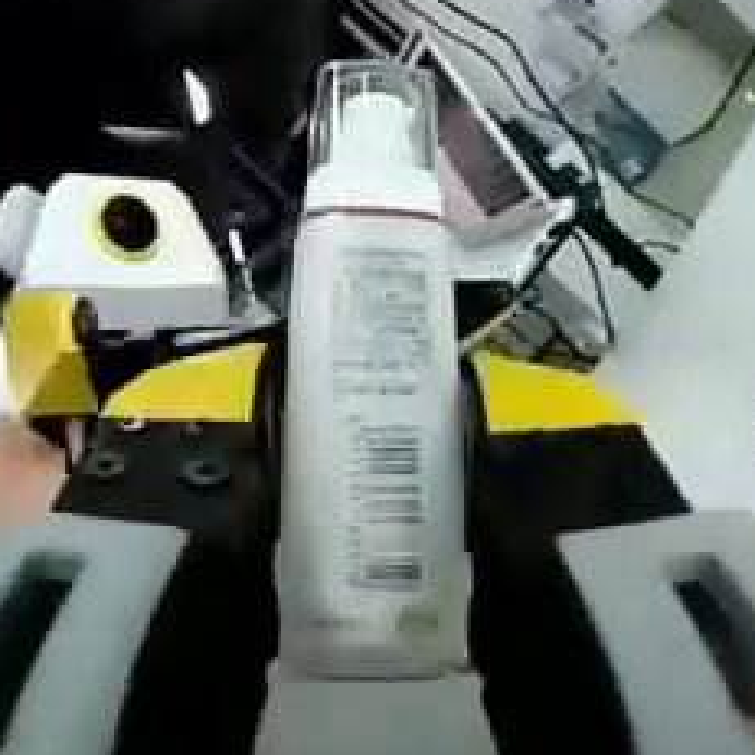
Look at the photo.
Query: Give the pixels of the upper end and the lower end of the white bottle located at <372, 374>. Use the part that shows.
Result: <369, 63> and <377, 677>
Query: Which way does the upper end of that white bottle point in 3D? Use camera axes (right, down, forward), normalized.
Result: (-0.02, -0.95, 0.31)
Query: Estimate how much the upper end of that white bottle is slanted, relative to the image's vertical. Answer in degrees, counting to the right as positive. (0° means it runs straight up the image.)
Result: -1
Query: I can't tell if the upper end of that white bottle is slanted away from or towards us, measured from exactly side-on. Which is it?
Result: away
